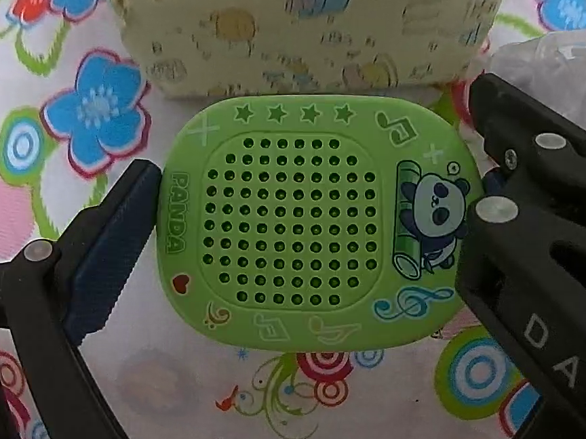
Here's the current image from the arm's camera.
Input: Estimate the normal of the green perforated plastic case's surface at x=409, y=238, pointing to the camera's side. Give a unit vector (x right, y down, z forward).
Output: x=-0.08, y=-0.10, z=-0.99
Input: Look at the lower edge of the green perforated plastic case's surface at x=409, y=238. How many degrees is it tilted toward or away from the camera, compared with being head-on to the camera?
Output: Toward the camera by 3 degrees
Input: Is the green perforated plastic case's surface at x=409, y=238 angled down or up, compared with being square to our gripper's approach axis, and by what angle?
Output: Up by 44 degrees
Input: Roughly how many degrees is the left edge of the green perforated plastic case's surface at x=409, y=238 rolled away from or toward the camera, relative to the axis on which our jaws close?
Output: Away from the camera by 2 degrees
